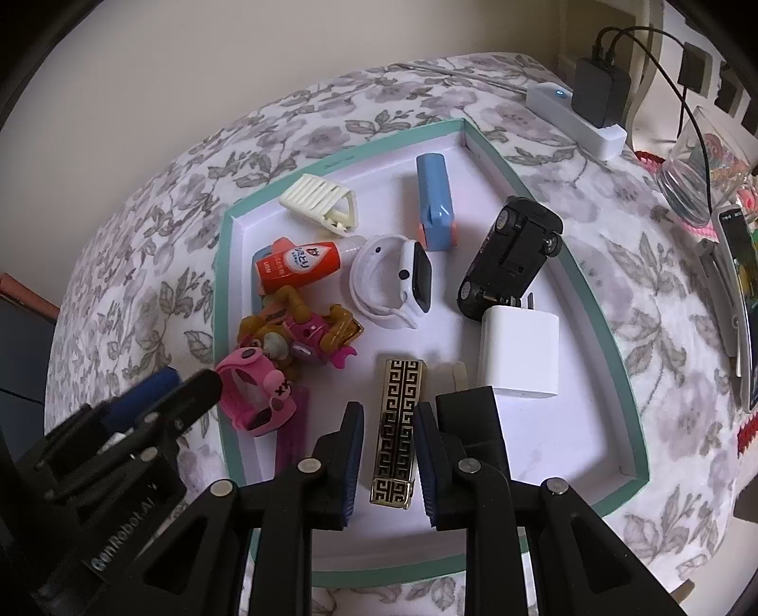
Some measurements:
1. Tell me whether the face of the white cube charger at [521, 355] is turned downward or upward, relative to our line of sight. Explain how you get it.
Normal (right, down, forward): x=-0.14, y=-0.37, z=-0.92
Result: Upward
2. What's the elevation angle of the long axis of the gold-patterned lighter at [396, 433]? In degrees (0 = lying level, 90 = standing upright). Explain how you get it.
Ends: upper [403, 358]; lower [388, 507]
Axis, lower to upper (right, down, forward): x=0.11, y=-0.93, z=0.36
Up: x=-0.25, y=-0.38, z=-0.89
Result: 0 degrees
